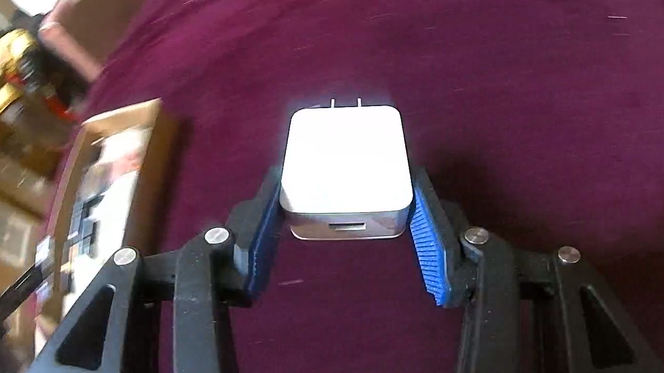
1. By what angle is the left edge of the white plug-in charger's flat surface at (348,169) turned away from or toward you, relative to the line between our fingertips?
away by 4°
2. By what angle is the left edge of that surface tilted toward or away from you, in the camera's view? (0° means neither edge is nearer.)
away by 4°
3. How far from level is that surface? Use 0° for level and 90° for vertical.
19°
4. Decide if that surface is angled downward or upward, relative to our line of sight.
up
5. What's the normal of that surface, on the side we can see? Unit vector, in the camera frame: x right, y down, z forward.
(-0.10, -0.33, -0.94)
